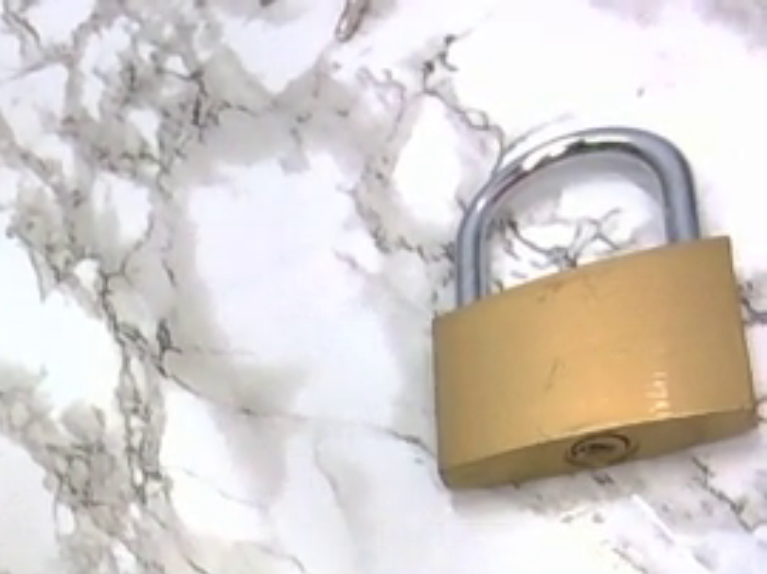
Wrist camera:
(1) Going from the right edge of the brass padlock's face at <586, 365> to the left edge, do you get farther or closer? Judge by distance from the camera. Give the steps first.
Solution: Normal (right, down, forward): (-0.31, -0.55, -0.78)
Result: Farther.
